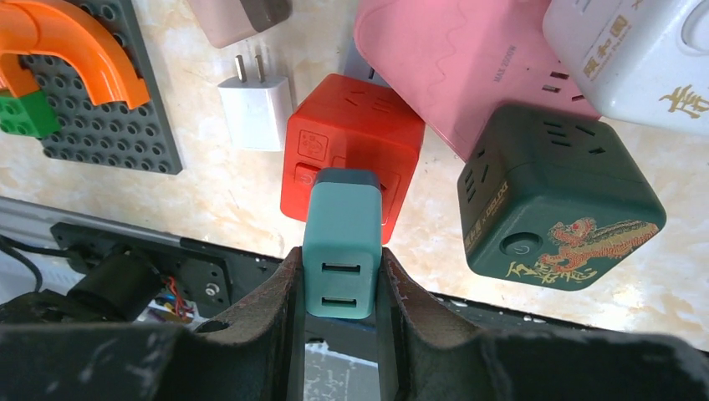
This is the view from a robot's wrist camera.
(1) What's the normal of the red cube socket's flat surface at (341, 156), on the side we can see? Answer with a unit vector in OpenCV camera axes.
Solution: x=-0.16, y=0.53, z=-0.84
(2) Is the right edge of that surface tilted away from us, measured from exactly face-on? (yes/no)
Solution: No
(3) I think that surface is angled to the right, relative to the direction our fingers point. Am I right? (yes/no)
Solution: No
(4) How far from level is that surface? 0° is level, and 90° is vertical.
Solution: 4°
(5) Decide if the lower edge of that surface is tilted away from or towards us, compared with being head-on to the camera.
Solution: Away
